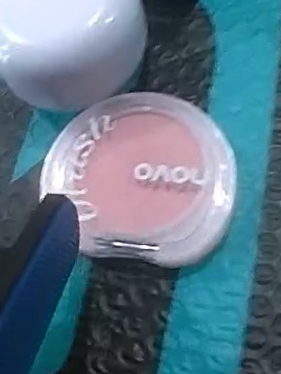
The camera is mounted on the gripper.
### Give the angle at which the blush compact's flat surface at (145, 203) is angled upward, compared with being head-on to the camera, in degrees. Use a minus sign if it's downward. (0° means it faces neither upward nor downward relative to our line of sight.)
17

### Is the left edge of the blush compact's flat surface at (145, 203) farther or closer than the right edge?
farther

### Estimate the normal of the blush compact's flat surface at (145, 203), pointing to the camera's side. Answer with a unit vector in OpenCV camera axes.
x=-0.21, y=-0.32, z=-0.92

